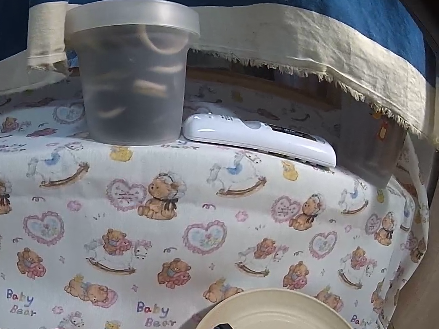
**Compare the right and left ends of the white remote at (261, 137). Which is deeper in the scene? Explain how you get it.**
Ends: right (336, 160); left (182, 123)
Axis, left to right (right, down, forward): x=0.98, y=0.14, z=0.13
Result: right

